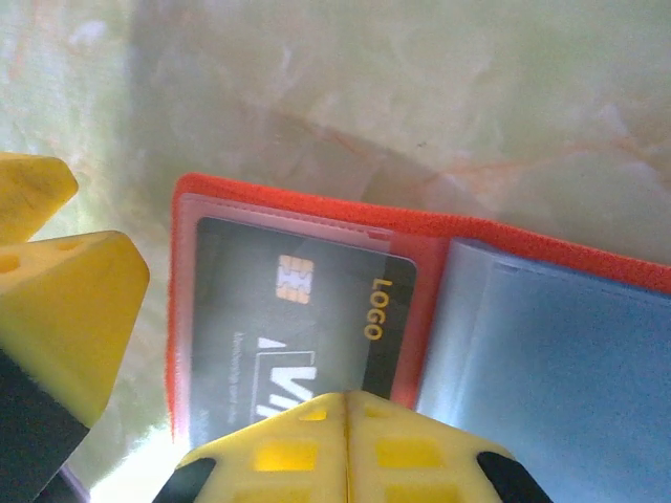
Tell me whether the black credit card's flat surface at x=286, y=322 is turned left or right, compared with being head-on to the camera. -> Left.
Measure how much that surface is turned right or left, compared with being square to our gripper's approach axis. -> Left by 17 degrees.
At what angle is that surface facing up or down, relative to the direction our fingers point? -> Up by 10 degrees.
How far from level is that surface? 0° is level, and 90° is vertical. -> 17 degrees.
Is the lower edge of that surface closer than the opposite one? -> No.
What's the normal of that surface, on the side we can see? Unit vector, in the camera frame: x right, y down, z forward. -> [-0.30, 0.25, -0.92]
